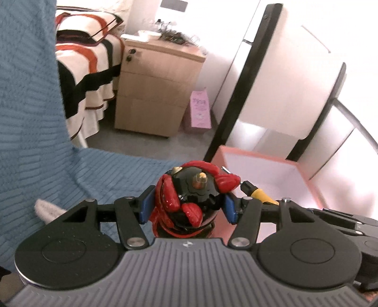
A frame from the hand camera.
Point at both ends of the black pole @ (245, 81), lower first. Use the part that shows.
(208, 163) and (276, 1)
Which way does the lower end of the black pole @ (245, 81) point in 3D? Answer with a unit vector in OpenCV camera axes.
x=-0.29, y=0.76, z=0.58
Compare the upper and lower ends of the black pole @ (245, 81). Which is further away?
The lower end
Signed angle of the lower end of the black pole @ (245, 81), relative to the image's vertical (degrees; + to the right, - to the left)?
-23
